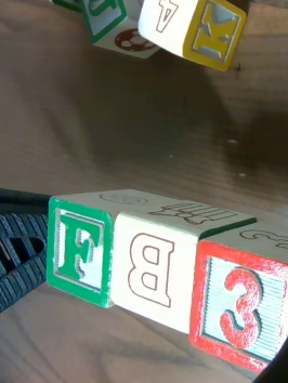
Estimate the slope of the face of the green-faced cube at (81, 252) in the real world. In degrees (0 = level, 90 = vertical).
5°
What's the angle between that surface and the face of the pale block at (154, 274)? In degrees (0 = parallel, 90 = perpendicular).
0°
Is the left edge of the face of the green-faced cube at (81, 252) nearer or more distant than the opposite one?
more distant
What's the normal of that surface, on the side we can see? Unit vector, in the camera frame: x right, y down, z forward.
x=-0.75, y=0.04, z=-0.66
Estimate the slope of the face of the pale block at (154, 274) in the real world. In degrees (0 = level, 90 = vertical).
5°
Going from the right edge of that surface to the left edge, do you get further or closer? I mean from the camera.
further
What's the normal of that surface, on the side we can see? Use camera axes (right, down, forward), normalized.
x=-0.75, y=0.04, z=-0.66
